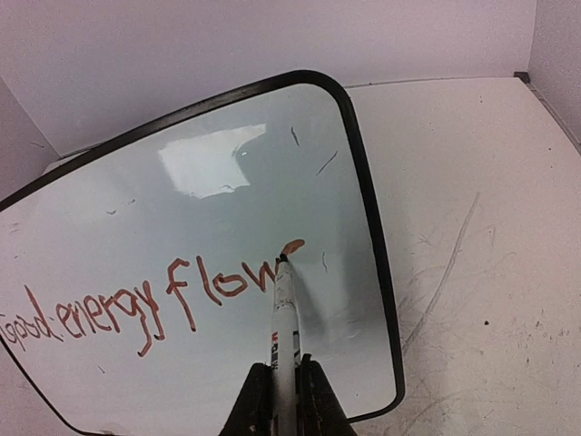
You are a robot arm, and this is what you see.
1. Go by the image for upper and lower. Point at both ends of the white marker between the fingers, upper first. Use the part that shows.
(285, 253) and (284, 435)
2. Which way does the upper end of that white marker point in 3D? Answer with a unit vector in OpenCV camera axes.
(-0.01, -0.33, 0.94)
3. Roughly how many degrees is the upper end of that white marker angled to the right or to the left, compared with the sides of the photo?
0 degrees.
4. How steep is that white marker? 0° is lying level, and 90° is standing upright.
30 degrees.
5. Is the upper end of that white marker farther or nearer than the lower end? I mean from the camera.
Farther.
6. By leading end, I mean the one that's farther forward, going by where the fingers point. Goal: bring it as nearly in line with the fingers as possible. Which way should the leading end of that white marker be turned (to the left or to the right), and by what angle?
0 degrees.
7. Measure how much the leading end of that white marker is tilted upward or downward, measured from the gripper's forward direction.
7 degrees down.
